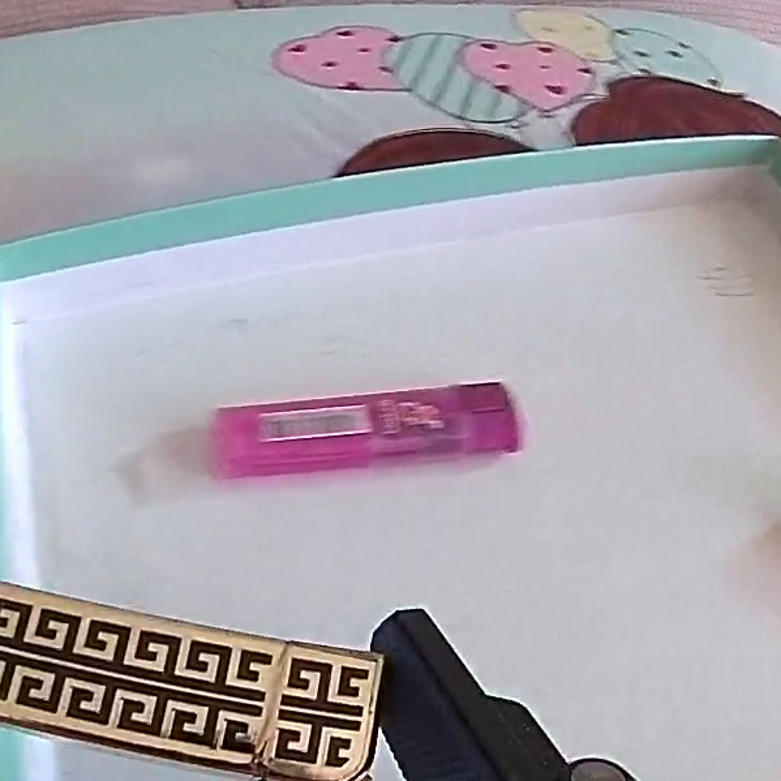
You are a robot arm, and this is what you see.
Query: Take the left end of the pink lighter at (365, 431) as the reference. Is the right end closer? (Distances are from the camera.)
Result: no
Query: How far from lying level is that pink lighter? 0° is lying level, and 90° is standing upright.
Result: 1 degree
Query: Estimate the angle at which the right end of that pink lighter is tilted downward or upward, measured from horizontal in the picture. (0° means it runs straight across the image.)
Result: 7 degrees up
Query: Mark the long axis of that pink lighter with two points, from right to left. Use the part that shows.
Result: (520, 411) and (209, 449)
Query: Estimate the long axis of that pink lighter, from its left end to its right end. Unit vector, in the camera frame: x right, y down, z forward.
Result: (0.97, -0.11, 0.23)
